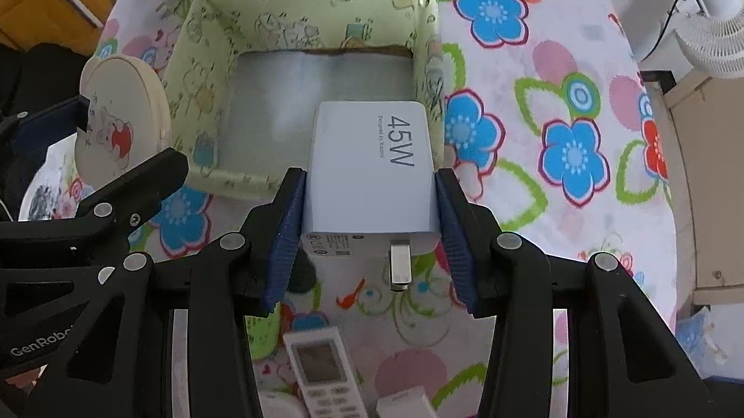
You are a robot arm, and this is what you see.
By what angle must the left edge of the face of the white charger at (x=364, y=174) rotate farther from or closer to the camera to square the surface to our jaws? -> Turn it 1° closer to the camera.
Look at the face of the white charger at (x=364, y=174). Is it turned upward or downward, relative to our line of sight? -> Up.
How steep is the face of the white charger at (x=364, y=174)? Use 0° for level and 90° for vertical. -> 15°.
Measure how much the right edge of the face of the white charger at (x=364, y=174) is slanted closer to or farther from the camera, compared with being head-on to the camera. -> 2° closer.
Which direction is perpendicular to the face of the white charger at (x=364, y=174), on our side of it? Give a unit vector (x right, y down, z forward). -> (-0.01, -0.36, -0.93)
